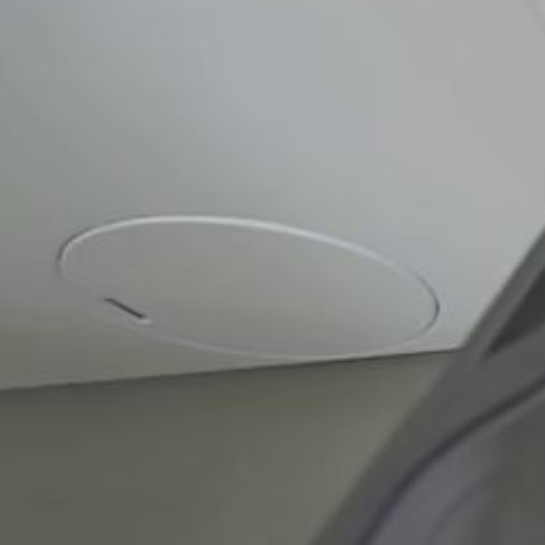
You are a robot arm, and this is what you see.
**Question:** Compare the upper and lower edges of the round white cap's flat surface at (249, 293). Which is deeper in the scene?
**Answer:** lower

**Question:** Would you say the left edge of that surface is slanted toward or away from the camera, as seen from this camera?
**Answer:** away

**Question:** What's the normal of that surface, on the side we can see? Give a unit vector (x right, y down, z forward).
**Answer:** x=-0.20, y=0.89, z=-0.41

